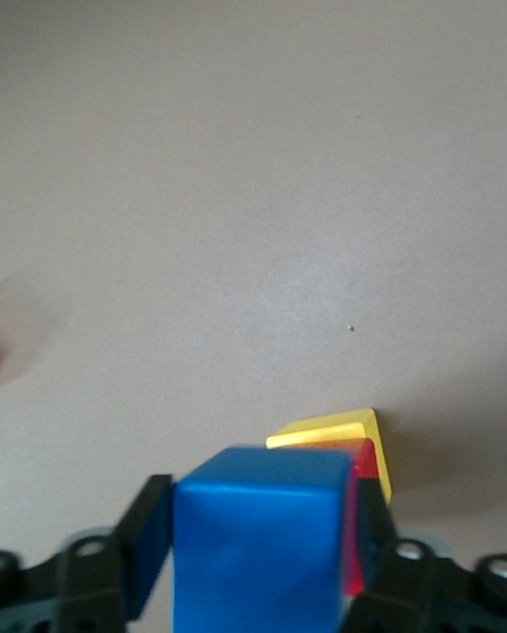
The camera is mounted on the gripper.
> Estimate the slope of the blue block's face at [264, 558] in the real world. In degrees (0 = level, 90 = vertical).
8°.
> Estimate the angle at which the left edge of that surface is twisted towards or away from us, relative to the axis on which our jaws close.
Away from us by 6°.
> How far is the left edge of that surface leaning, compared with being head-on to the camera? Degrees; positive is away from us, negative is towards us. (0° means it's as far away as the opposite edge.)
11
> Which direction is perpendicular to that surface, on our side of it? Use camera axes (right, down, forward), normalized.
(-0.19, 0.00, -0.98)
